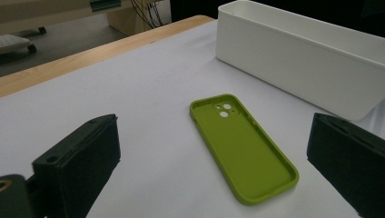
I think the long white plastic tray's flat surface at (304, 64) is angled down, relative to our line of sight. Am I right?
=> yep
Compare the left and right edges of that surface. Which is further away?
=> left
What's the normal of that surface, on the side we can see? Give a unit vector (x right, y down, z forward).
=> (-0.66, 0.53, -0.53)
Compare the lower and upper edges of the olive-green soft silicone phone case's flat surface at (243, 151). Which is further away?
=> upper
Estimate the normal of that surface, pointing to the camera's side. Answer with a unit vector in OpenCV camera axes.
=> (0.06, -0.71, -0.70)
